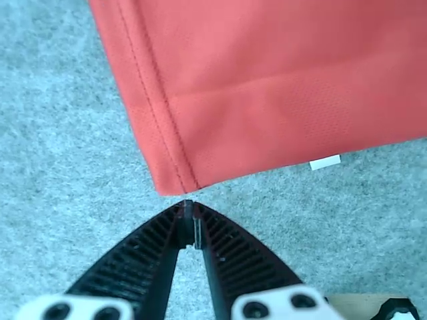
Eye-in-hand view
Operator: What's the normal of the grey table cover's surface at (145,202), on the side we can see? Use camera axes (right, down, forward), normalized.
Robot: [0.04, 0.42, -0.91]
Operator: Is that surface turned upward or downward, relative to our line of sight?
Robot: Down.
